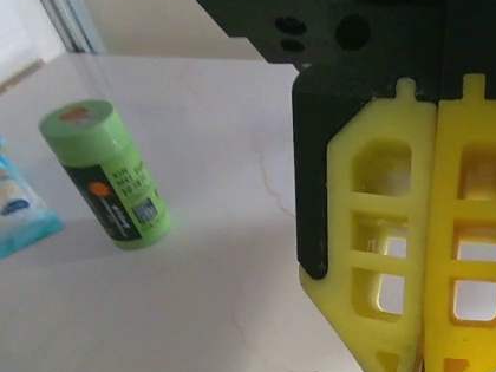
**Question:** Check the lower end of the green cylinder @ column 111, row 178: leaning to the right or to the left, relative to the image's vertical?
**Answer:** right

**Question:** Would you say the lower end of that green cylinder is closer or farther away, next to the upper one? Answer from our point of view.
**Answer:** farther away

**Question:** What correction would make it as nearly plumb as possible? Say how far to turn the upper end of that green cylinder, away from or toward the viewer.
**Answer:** turn it toward the viewer by 3 degrees

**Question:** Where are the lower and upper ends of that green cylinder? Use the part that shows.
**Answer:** column 150, row 244 and column 68, row 104

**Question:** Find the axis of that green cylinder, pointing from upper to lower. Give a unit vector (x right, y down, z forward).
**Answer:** x=0.26, y=0.80, z=0.54

